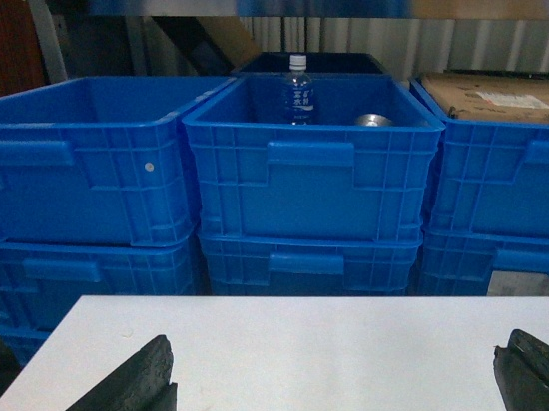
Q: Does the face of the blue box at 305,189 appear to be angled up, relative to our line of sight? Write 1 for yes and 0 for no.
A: 0
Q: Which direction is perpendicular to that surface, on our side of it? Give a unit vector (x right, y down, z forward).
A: [-0.11, 0.45, -0.88]
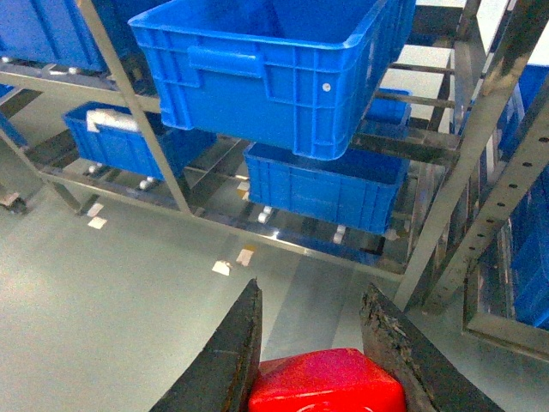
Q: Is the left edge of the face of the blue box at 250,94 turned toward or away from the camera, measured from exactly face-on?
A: Away.
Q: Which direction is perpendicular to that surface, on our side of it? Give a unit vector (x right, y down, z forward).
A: [-0.39, 0.68, -0.62]
